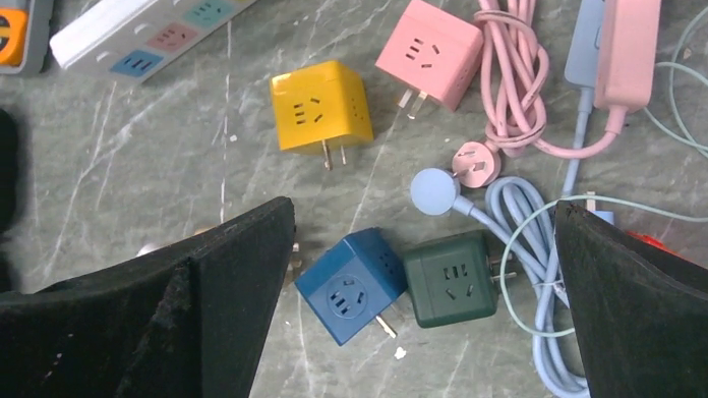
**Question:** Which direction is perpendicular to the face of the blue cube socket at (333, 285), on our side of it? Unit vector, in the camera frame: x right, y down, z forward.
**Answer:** [-0.36, 0.06, -0.93]

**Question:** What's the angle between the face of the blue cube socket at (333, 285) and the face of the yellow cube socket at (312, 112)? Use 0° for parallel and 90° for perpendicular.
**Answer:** 1°

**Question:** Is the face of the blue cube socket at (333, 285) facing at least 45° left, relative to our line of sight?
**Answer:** no

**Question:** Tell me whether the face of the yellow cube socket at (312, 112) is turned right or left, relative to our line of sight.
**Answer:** left

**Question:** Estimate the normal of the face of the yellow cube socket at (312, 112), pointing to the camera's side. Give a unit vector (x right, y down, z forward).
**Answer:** [-0.37, 0.04, -0.93]

